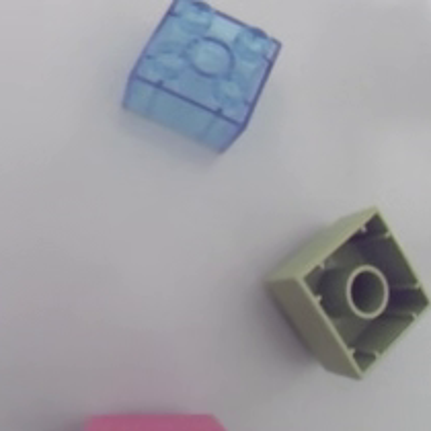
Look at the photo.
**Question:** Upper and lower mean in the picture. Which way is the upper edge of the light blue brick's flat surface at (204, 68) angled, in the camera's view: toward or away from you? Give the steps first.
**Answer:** Normal (right, down, forward): x=0.27, y=-0.17, z=-0.95
Result: Away.

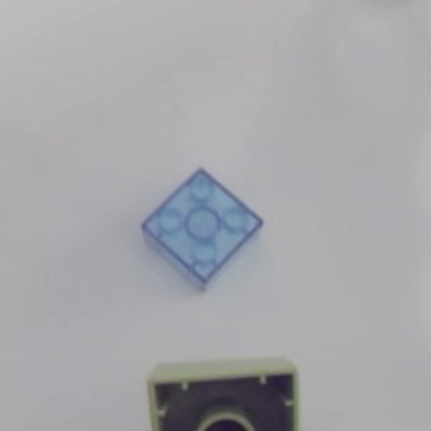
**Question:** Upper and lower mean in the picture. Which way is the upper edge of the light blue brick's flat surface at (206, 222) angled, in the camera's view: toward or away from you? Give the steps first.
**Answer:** Normal (right, down, forward): x=0.03, y=-0.31, z=-0.95
Result: Away.

